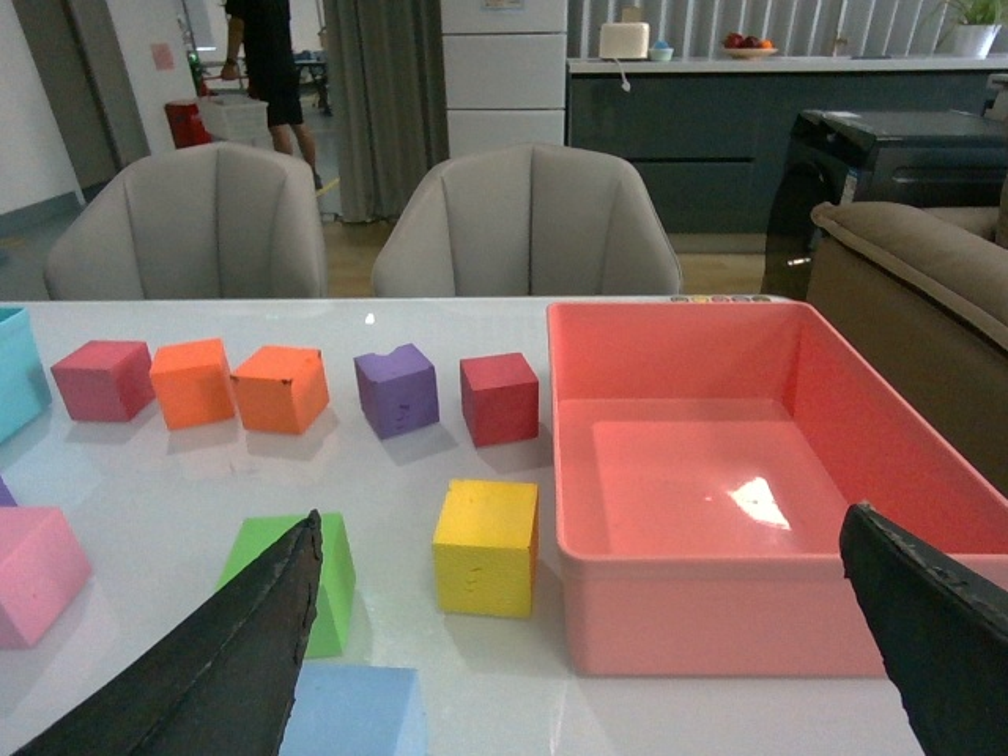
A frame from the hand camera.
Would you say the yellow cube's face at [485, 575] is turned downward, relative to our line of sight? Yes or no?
Yes
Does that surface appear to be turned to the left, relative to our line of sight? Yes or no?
Yes
